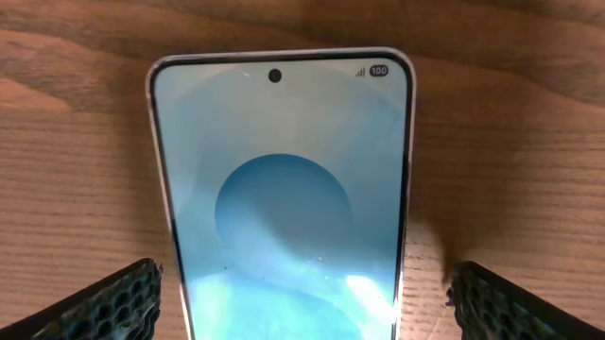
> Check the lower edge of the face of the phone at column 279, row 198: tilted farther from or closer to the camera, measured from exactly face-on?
farther
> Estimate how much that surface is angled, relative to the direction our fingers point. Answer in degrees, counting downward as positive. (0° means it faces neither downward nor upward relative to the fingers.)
-10
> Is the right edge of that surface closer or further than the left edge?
closer
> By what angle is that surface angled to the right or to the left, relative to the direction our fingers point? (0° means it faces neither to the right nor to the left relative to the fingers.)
4° left
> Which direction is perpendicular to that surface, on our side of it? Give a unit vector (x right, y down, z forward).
(-0.08, 0.28, -0.96)
